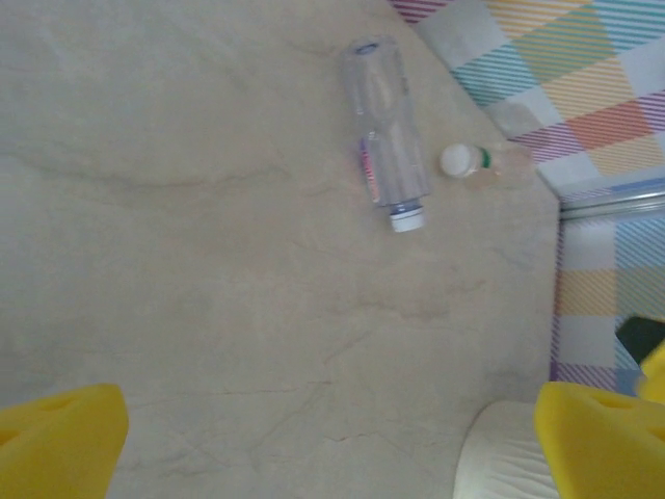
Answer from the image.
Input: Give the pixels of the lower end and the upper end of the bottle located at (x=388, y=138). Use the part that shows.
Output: (x=408, y=230) and (x=366, y=38)
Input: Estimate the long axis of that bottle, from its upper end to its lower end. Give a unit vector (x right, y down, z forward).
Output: [0.21, 0.98, -0.02]
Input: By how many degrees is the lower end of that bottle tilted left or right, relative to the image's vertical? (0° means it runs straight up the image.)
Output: 12 degrees right
